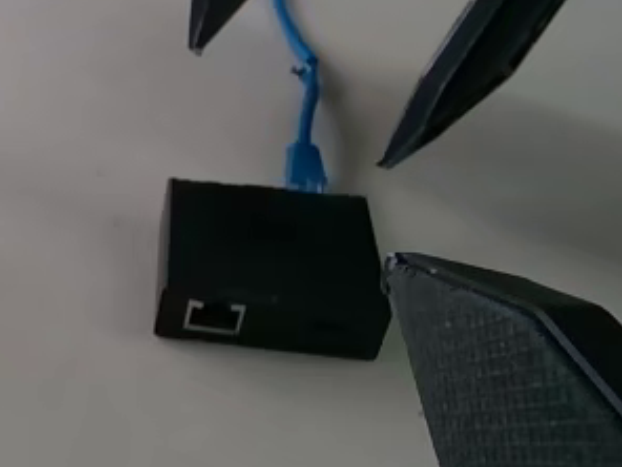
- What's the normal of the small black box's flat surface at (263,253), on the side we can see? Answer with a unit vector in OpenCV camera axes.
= x=0.23, y=-0.69, z=-0.68
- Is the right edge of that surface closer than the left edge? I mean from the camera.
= Nope.
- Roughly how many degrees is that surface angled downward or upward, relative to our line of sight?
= Up by 43°.
